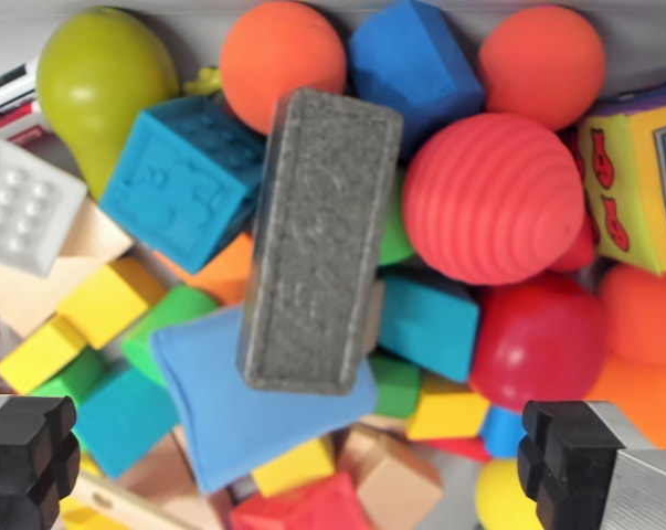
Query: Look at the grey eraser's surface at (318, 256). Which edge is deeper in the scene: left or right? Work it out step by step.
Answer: Normal (right, down, forward): [0.28, 0.16, -0.95]
Result: the right edge
